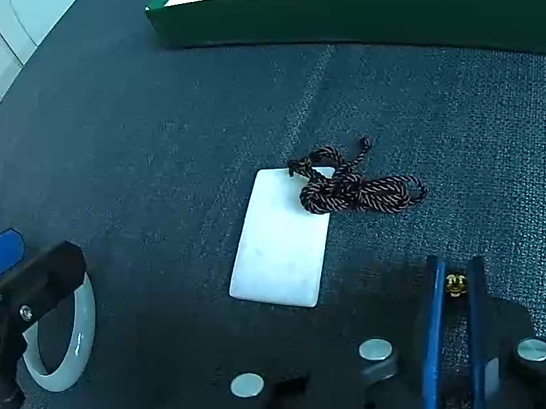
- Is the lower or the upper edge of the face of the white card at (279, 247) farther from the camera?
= upper
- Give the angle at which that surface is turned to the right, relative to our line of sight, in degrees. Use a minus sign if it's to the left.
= -28
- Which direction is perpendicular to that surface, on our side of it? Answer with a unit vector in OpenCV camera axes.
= x=-0.43, y=-0.46, z=-0.78
